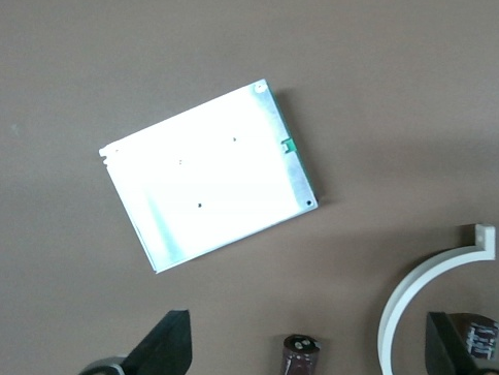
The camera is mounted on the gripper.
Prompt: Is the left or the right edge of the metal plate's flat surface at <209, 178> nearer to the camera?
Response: The right edge.

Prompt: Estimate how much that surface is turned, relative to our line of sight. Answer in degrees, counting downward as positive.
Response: 5

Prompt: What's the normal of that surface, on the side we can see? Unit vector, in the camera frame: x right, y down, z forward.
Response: [-0.20, 0.10, -0.98]

